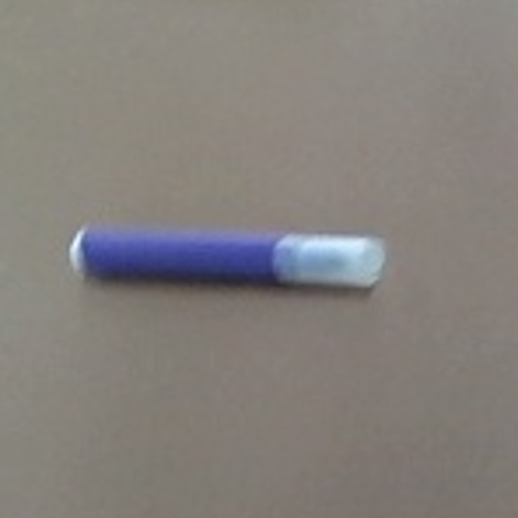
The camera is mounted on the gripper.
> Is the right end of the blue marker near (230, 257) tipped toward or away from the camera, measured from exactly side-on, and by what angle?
toward by 40°
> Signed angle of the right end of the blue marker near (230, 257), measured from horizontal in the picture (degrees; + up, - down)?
-3
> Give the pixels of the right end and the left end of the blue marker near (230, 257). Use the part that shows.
(383, 264) and (71, 249)
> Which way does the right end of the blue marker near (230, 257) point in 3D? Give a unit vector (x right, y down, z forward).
[0.79, 0.03, -0.62]
